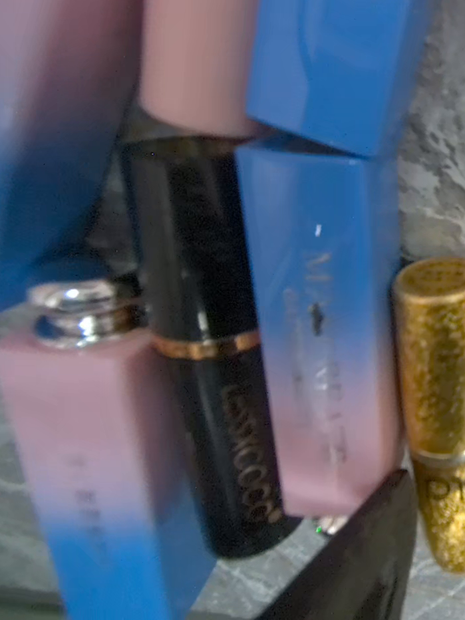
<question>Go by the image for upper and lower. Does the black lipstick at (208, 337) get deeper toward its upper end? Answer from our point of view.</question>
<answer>No.</answer>
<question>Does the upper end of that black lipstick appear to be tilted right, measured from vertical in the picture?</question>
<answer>No.</answer>
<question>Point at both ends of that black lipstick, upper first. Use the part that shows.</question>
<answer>(162, 121) and (255, 556)</answer>
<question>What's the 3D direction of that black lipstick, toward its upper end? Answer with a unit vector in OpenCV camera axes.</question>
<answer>[-0.18, -0.89, -0.41]</answer>
